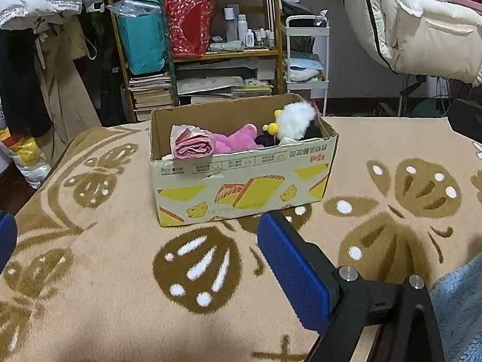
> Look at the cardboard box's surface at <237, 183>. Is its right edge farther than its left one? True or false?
true
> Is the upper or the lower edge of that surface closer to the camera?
upper
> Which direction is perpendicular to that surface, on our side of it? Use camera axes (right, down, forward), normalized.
(0.26, 0.64, -0.72)
